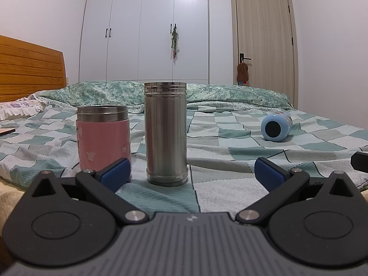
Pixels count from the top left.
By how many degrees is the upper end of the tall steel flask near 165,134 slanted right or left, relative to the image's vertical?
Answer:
Left by 3°
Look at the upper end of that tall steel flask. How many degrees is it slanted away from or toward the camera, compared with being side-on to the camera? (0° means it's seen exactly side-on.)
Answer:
Toward the camera by 8°
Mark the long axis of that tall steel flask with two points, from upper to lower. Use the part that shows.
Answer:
163,81 and 168,186
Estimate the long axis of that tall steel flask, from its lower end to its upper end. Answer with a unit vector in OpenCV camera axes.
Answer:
x=-0.04, y=-0.99, z=-0.14
